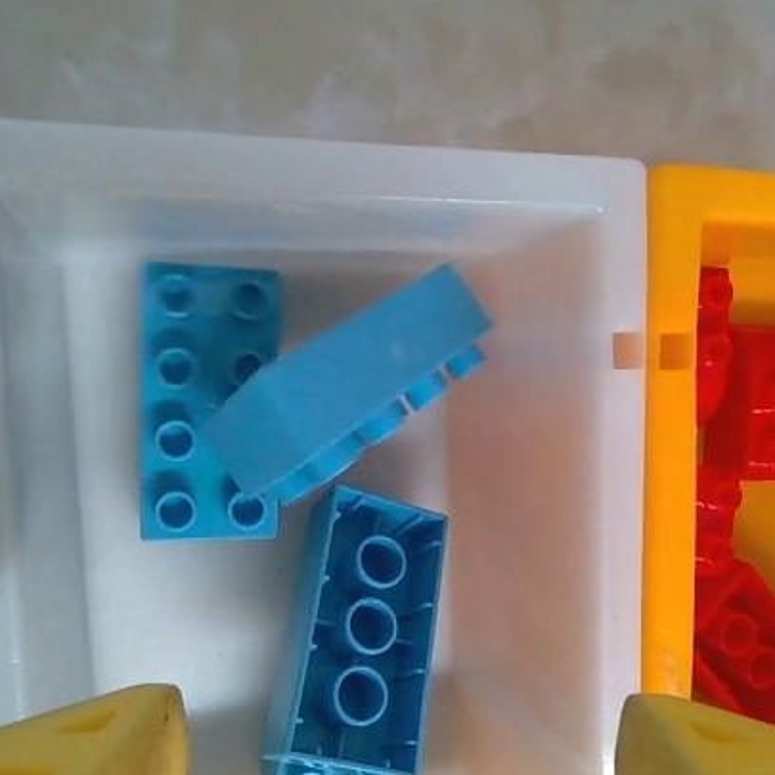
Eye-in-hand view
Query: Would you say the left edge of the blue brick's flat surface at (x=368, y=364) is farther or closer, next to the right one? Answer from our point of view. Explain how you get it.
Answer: Normal (right, down, forward): x=0.33, y=-0.08, z=-0.94
Result: closer
